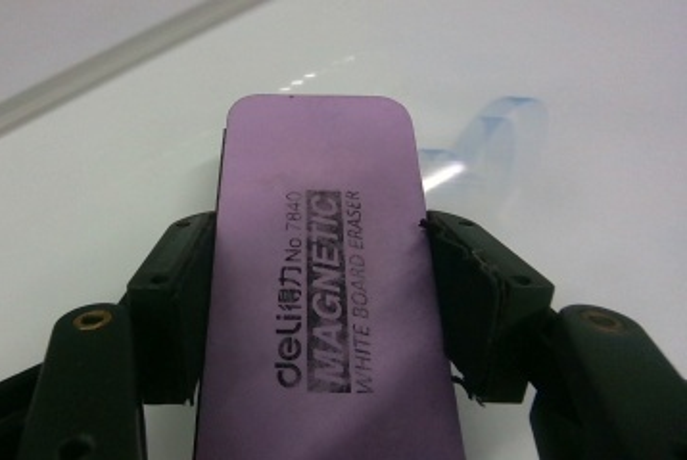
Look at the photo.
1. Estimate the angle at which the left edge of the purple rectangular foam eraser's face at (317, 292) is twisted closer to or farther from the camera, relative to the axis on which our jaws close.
1° closer to the camera
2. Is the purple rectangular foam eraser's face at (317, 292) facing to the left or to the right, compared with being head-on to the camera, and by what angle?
6° to the right
